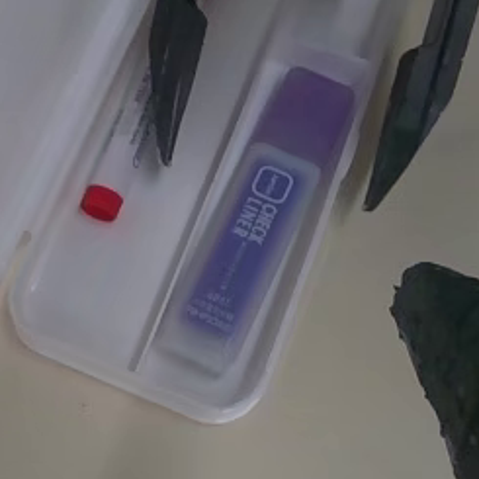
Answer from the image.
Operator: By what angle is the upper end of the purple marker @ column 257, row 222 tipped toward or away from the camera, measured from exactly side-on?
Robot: away by 22 deg
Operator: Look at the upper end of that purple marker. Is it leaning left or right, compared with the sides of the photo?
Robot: right
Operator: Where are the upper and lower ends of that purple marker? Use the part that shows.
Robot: column 326, row 77 and column 190, row 361
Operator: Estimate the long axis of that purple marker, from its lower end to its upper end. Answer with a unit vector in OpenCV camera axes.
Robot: x=0.40, y=-0.85, z=0.34
